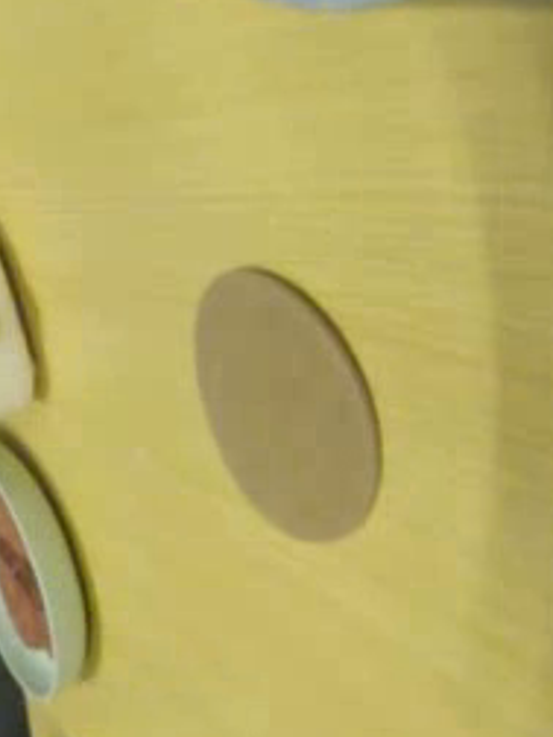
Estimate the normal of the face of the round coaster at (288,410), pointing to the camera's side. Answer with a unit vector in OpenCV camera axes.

(-0.79, 0.31, -0.52)

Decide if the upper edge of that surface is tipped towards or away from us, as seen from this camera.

towards us

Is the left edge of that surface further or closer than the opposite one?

further

